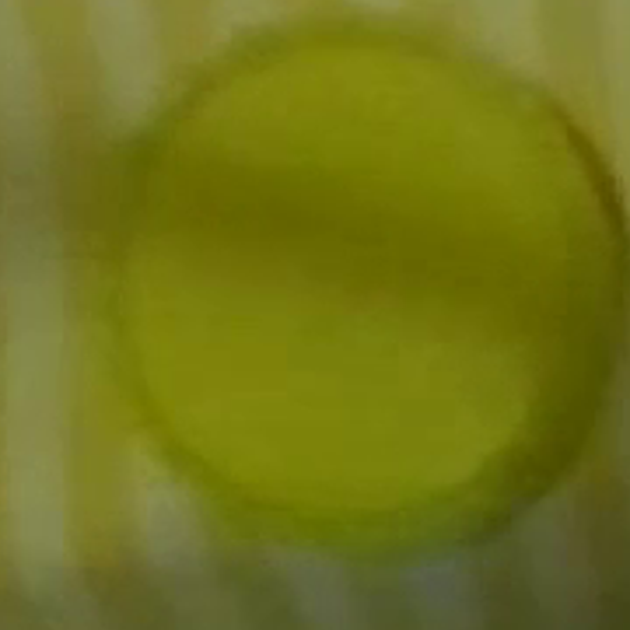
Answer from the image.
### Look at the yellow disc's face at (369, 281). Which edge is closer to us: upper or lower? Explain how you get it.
Normal (right, down, forward): (-0.30, -0.21, -0.93)
Result: the lower edge

